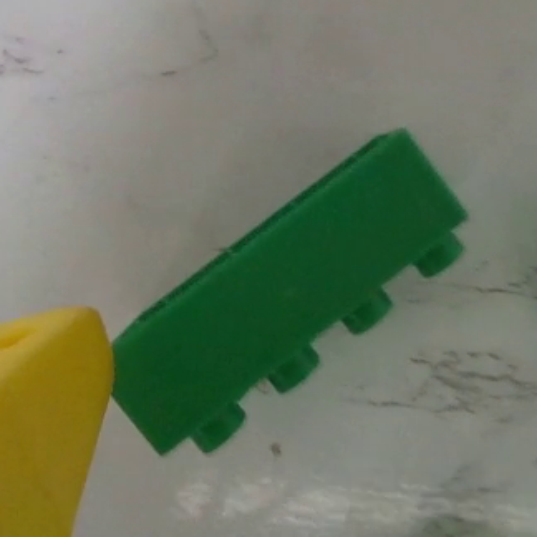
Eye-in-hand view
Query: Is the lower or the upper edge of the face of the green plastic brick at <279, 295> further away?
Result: Lower.
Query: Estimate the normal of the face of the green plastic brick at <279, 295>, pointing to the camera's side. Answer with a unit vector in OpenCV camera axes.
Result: x=-0.04, y=0.18, z=-0.98
